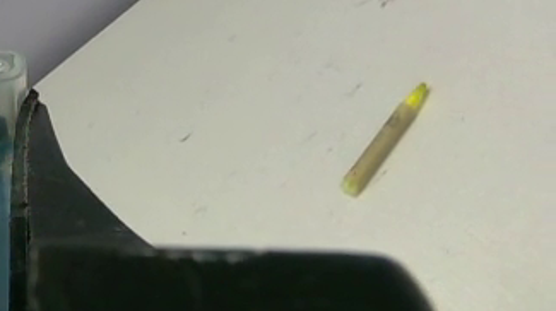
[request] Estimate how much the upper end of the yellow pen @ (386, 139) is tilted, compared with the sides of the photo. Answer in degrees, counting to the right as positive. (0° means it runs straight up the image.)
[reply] 36
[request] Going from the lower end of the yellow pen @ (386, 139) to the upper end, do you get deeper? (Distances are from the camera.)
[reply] yep
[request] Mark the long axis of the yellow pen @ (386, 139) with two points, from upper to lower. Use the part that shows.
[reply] (426, 84) and (346, 193)
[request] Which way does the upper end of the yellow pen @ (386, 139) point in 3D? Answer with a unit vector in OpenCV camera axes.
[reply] [0.56, -0.73, 0.39]
